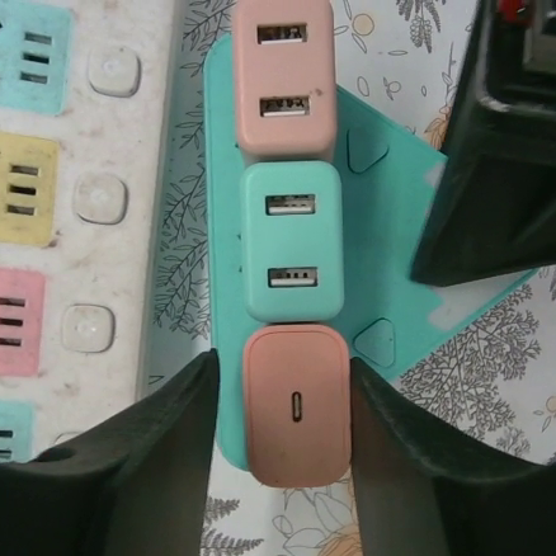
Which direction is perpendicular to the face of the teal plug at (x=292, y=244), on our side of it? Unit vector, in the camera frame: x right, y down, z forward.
[0.01, -0.03, -1.00]
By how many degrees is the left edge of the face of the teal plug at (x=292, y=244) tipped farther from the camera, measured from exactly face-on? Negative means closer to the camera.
-2
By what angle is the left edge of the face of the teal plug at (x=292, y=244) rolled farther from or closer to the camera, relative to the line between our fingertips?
Closer to the camera by 2 degrees.
